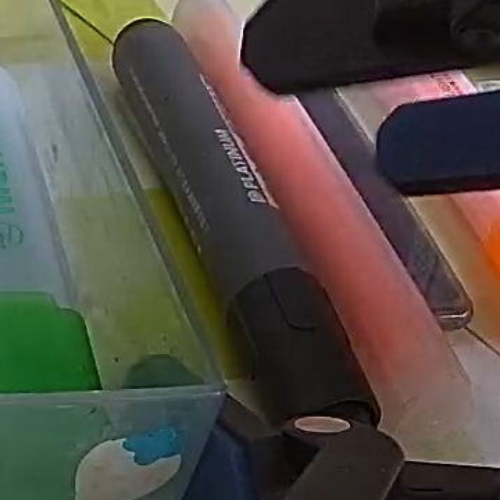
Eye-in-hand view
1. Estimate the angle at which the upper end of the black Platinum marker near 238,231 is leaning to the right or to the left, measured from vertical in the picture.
Left by 25 deg
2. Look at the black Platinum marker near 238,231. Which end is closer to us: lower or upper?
Lower
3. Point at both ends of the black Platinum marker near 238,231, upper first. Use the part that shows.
134,22 and 333,443
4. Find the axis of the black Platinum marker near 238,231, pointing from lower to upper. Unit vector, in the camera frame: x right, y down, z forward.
(-0.32, -0.65, 0.69)
